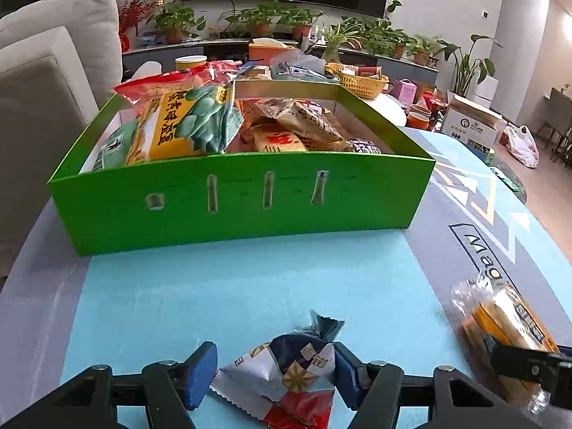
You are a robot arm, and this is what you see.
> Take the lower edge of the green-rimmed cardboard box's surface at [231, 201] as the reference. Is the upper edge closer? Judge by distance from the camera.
yes
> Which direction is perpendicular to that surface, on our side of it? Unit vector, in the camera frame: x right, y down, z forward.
(0.22, 0.61, -0.76)
